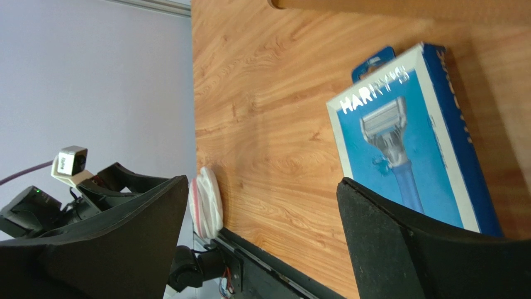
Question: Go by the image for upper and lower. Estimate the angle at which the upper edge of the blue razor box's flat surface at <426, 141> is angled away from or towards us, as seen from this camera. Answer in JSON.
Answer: {"direction": "towards", "degrees": 3}

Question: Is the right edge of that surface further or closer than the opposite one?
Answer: closer

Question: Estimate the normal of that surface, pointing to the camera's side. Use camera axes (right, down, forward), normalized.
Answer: [-0.89, 0.06, -0.45]

